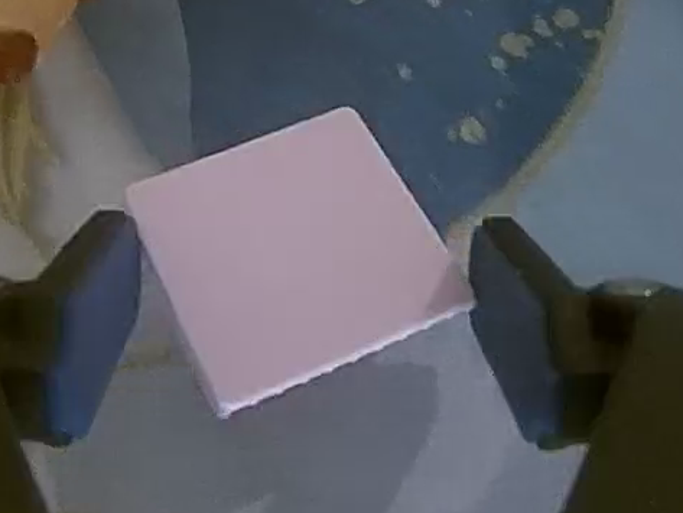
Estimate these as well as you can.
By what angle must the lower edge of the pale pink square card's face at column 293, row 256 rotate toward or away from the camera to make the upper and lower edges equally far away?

turn it 29° away from the camera

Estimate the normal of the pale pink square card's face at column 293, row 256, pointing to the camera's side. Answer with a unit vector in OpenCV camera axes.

x=0.04, y=-0.48, z=-0.88

